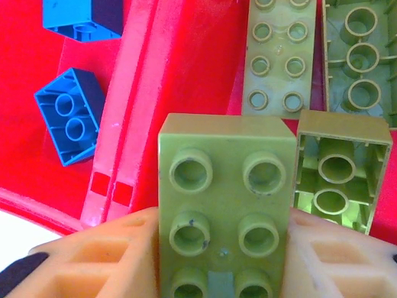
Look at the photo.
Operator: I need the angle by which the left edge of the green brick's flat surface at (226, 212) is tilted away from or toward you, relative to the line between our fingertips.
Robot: 1° toward me
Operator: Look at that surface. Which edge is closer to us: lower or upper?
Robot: the upper edge
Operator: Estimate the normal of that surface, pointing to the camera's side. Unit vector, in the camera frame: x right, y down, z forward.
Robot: x=-0.05, y=0.31, z=-0.95
